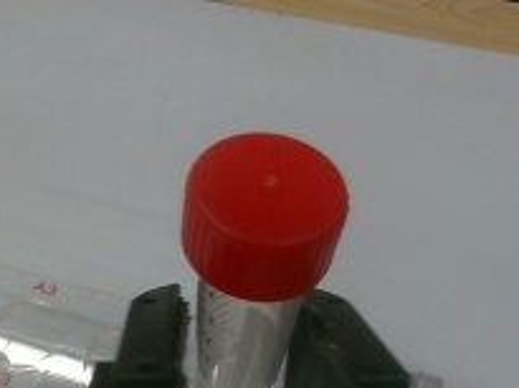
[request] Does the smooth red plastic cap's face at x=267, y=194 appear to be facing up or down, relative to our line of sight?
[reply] Up
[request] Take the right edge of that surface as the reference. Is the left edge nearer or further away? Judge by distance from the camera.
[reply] Nearer
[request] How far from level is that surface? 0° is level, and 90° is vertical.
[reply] 2°
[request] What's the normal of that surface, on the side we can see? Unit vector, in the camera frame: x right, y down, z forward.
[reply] [0.11, -0.66, -0.74]
